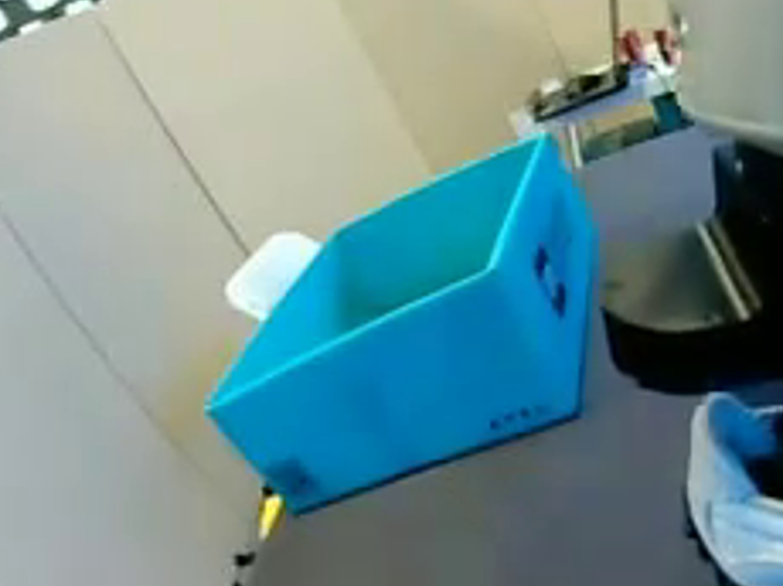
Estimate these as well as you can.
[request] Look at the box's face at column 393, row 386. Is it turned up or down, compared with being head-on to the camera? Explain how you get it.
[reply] Normal (right, down, forward): [-0.23, 0.49, -0.84]
Result: down
